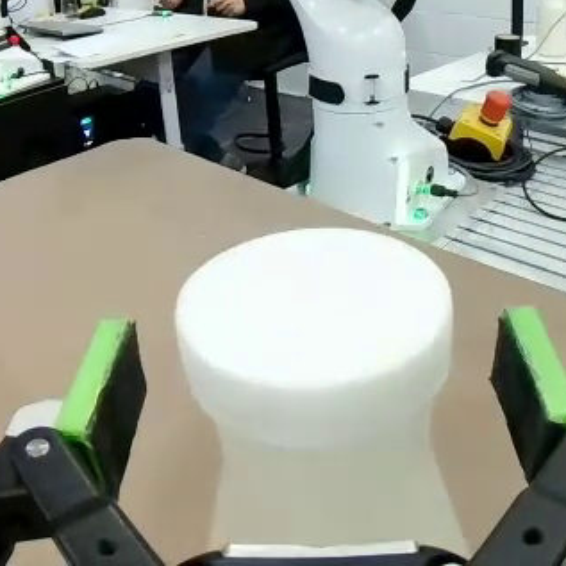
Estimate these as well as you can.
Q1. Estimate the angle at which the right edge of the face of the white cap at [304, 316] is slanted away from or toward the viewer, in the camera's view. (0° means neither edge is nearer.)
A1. 6 deg toward the viewer

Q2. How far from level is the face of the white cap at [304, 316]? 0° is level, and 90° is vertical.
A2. 2 deg

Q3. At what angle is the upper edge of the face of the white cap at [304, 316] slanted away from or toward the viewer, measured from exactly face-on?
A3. 52 deg away from the viewer

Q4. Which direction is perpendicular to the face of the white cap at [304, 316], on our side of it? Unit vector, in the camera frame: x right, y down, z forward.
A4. x=-0.07, y=-0.82, z=-0.56

